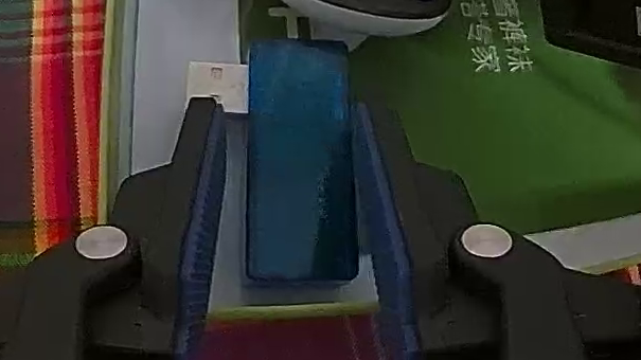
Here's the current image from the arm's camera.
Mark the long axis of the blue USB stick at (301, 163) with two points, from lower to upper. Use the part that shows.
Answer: (302, 285) and (299, 40)
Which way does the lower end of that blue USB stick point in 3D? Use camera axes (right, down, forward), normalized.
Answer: [0.03, 0.96, -0.29]
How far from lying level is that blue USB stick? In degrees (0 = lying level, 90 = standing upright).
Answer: 2°
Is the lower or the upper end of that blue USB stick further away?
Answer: the upper end
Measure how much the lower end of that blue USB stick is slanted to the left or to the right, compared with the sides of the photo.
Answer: to the right by 1°
